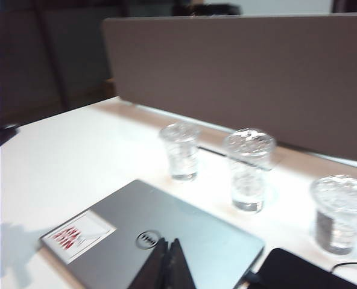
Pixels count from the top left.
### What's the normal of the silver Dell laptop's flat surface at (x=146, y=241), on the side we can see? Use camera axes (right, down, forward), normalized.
x=-0.08, y=-0.89, z=-0.45

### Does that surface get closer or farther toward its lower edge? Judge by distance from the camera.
closer

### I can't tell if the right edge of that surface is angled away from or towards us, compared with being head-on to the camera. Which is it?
towards us

